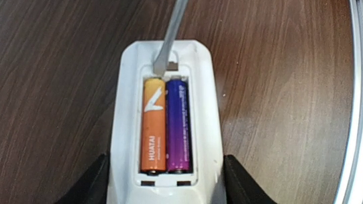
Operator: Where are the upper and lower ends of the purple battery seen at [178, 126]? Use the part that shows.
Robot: [177, 80] and [178, 172]
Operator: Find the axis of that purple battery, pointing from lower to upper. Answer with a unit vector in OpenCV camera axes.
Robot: [-0.03, -0.90, 0.43]
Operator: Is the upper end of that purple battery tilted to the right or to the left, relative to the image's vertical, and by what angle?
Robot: Left by 1°
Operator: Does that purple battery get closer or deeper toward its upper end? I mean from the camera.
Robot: Deeper
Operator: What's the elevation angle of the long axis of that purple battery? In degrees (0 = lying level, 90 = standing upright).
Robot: 14°
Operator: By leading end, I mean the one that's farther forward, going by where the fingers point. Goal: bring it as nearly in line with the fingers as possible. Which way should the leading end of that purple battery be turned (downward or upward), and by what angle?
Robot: Turn it down by 27°
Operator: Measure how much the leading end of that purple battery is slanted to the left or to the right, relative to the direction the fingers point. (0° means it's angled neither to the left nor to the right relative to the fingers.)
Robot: 0°
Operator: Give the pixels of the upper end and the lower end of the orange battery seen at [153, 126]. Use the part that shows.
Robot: [155, 78] and [152, 173]
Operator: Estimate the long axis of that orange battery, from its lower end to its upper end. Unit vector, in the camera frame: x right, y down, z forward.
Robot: [-0.03, -0.90, 0.43]
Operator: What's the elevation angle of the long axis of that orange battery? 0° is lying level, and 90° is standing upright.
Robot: 14°
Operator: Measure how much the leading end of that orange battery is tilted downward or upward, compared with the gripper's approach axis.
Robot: Up by 27°
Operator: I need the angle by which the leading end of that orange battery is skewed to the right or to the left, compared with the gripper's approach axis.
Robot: 0°
